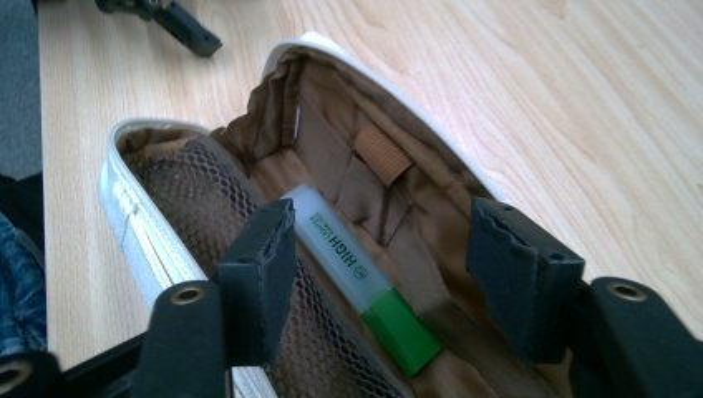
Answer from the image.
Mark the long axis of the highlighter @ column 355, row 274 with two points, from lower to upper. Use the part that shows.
column 424, row 366 and column 292, row 190
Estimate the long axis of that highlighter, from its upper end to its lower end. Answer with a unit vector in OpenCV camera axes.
(0.60, 0.74, -0.29)
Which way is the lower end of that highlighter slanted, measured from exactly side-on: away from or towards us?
Towards
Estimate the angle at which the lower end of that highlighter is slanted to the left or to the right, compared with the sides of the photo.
Right by 37°
